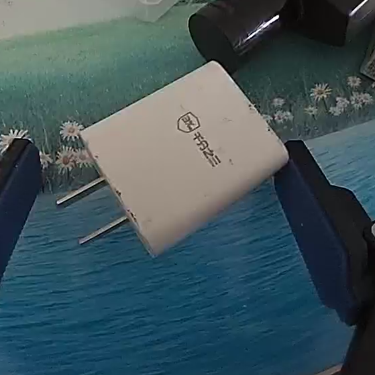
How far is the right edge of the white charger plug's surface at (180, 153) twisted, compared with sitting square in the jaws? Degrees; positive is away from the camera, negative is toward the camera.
-1
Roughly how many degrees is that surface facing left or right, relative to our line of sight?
Right by 3°.
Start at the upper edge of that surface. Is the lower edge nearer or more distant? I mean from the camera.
Nearer.
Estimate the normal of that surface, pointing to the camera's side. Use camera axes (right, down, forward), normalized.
[0.07, -0.23, -0.97]
